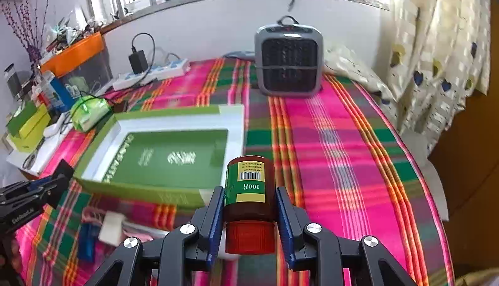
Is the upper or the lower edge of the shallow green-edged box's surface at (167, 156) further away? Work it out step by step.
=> Normal (right, down, forward): [-0.03, -0.70, -0.71]
Result: Upper.
